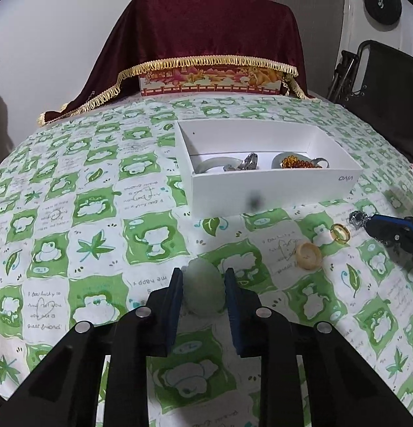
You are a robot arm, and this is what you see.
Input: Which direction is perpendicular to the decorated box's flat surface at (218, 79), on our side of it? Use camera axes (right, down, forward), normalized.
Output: [0.19, 0.77, -0.61]
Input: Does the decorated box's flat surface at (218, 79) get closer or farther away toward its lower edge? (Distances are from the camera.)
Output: farther away
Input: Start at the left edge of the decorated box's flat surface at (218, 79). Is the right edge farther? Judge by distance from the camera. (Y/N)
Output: Y
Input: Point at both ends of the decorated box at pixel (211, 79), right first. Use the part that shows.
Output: (282, 83) and (140, 86)
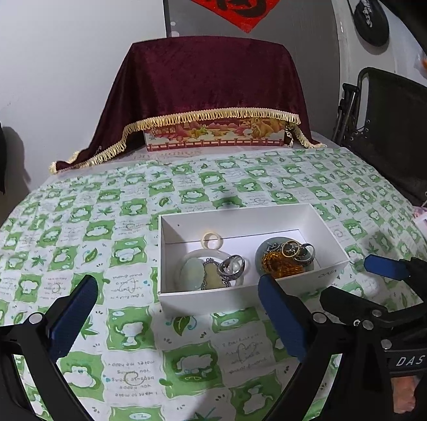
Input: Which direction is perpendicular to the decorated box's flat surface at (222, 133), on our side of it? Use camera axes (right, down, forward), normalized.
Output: [0.14, 0.63, -0.76]
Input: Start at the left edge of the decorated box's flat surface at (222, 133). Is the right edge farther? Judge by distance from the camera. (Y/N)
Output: Y
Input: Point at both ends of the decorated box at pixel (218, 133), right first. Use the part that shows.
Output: (291, 132) and (145, 142)
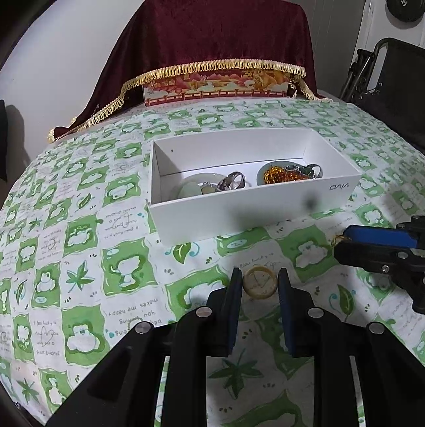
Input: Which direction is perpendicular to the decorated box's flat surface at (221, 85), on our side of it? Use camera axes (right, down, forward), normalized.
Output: [0.19, 0.75, -0.64]
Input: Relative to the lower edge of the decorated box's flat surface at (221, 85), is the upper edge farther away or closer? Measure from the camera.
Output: closer
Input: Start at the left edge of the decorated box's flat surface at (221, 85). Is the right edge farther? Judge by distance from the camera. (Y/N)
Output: Y
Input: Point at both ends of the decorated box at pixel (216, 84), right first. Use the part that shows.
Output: (290, 84) and (143, 96)
